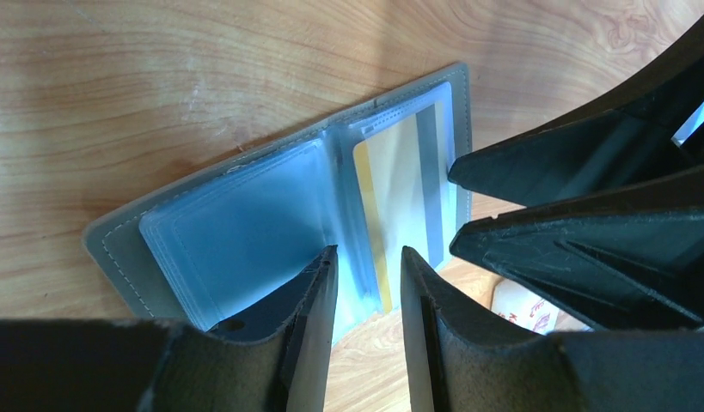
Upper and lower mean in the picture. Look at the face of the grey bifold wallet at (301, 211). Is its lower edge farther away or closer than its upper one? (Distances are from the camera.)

farther away

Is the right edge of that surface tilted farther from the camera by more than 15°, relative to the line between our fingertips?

yep

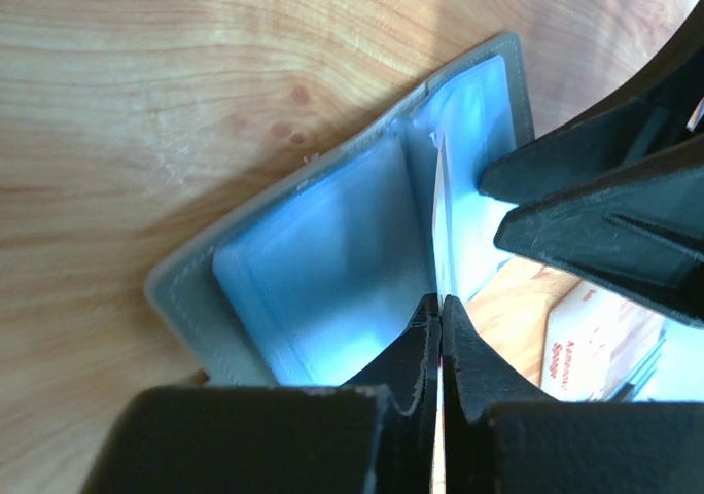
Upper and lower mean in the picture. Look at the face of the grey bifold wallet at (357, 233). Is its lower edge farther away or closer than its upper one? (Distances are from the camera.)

farther away

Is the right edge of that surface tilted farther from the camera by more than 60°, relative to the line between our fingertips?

nope

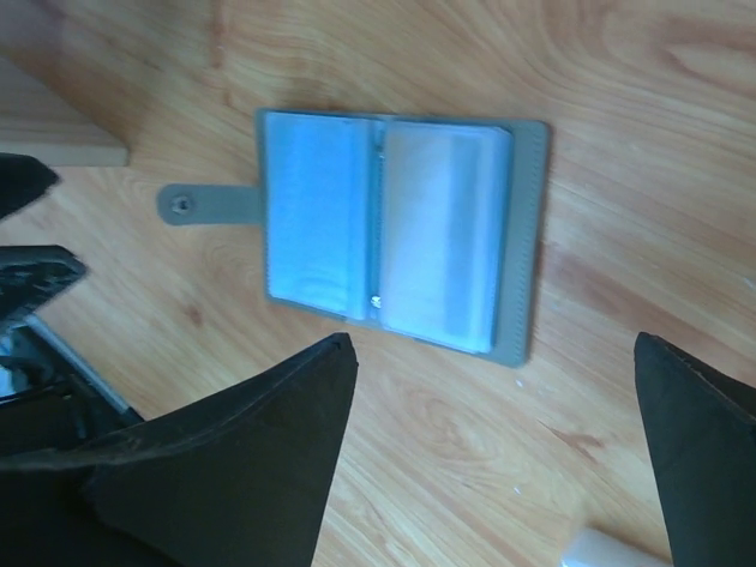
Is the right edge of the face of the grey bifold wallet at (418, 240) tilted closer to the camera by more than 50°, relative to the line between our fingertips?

nope

